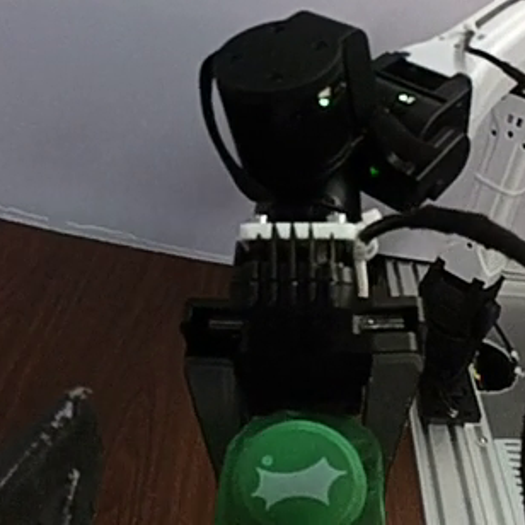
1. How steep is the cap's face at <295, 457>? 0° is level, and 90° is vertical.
52°
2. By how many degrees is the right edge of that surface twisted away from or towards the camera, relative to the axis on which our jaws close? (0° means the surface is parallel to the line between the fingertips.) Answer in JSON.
{"direction": "towards", "degrees": 6}
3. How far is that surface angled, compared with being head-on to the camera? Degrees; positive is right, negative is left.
-8
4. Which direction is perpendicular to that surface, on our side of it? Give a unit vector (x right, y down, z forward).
x=-0.19, y=-0.10, z=-0.98
